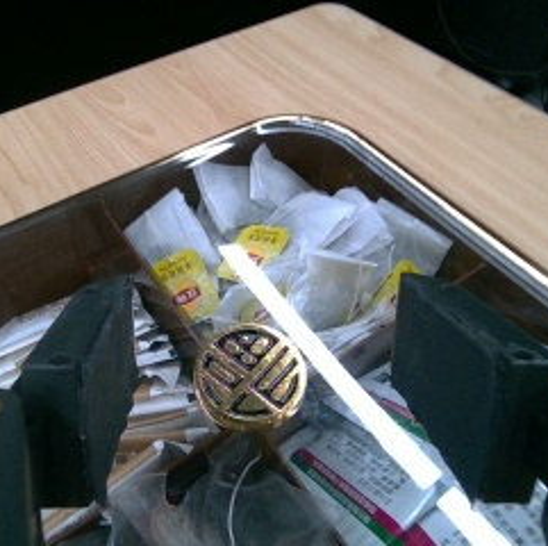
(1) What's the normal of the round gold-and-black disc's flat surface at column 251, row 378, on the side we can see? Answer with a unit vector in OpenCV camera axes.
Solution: x=-0.03, y=-0.56, z=-0.83
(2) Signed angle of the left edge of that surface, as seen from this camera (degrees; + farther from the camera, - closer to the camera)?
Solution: 4
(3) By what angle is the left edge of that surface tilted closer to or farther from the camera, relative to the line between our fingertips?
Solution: 7° farther
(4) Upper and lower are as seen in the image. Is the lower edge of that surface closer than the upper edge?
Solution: yep
